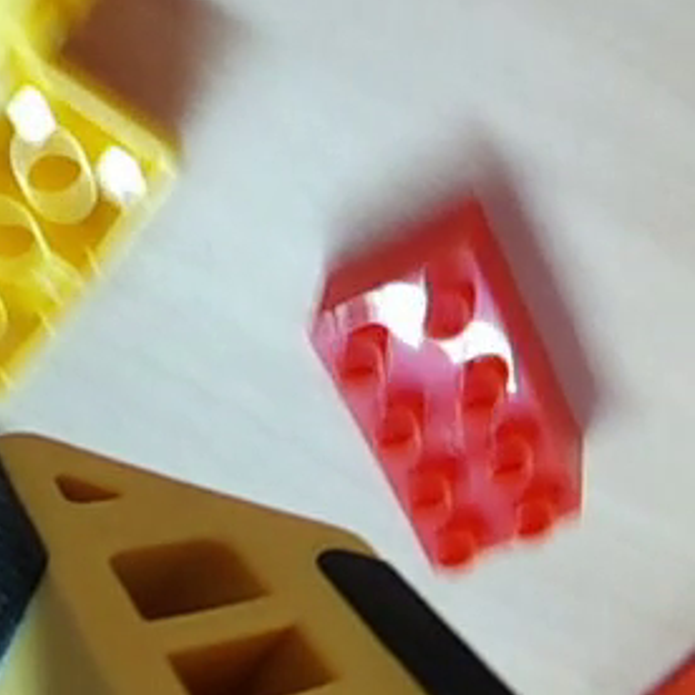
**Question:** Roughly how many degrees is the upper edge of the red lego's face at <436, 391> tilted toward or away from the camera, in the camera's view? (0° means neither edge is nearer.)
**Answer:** 33 degrees toward

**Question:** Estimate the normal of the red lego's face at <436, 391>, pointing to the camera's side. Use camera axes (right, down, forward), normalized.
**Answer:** [-0.07, 0.51, -0.86]

